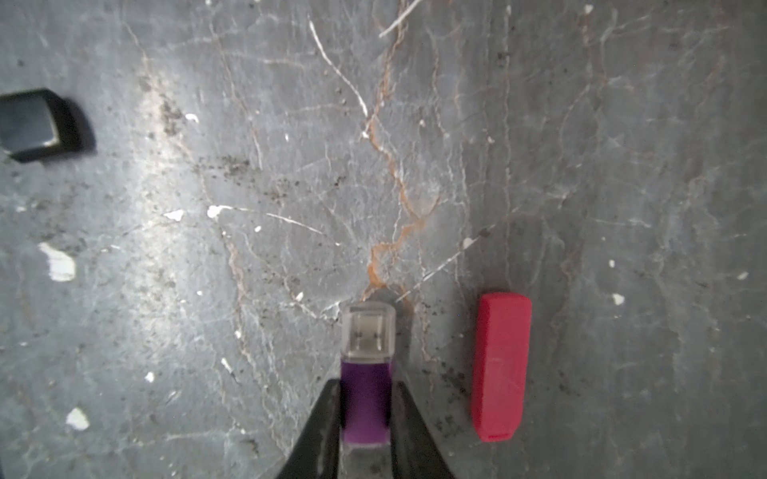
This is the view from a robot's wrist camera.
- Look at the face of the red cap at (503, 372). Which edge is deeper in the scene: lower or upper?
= Lower
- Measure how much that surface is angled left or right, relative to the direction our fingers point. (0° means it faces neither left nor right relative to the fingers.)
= 8 degrees right
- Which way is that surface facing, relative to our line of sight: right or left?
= Right
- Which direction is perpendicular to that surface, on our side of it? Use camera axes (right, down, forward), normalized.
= [0.16, 0.13, -0.98]
